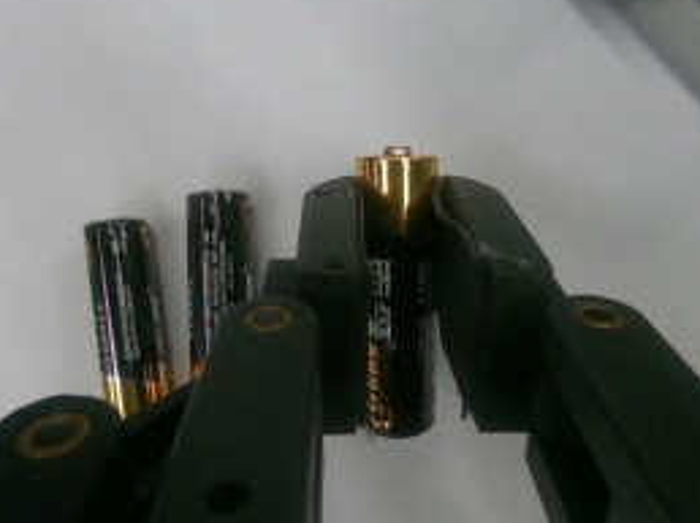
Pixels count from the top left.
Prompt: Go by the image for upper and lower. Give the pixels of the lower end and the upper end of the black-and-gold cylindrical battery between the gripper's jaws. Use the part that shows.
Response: 402,435 and 400,147

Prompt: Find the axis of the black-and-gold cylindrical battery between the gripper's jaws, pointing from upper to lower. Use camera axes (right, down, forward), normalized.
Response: x=0.01, y=1.00, z=0.07

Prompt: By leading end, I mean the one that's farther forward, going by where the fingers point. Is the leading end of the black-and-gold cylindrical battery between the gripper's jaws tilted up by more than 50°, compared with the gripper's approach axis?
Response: yes

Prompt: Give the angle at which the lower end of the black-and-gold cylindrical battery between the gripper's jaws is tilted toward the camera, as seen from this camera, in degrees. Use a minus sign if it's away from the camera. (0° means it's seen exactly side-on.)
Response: -7

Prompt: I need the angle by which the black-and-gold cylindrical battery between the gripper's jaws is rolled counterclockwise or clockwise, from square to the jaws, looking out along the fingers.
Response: counterclockwise by 1°

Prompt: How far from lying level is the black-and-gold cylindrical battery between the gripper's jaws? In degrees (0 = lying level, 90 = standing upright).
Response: 5°

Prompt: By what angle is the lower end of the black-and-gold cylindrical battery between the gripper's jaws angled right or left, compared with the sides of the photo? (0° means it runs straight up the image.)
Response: 0°

